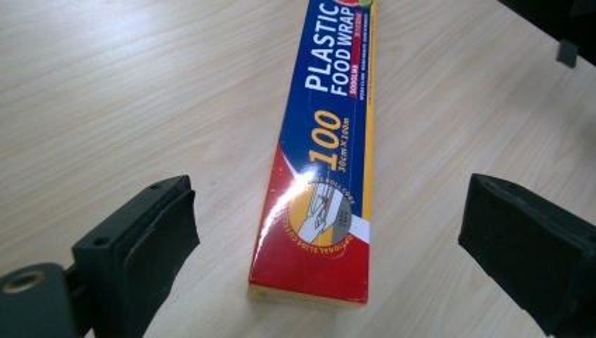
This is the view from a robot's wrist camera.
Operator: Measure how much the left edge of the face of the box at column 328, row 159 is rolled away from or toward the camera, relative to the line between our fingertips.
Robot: Toward the camera by 10°
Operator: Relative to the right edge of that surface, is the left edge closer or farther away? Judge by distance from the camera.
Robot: Closer
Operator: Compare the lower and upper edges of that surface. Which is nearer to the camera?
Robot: The lower edge
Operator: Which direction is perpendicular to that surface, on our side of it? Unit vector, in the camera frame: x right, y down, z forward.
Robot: (0.18, -0.46, -0.87)
